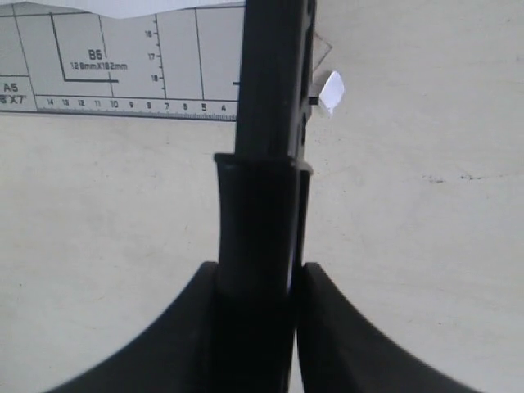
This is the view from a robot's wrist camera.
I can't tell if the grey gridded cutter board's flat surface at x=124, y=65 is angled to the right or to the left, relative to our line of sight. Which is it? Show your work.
Normal (right, down, forward): [-0.27, 0.43, -0.86]
Result: left
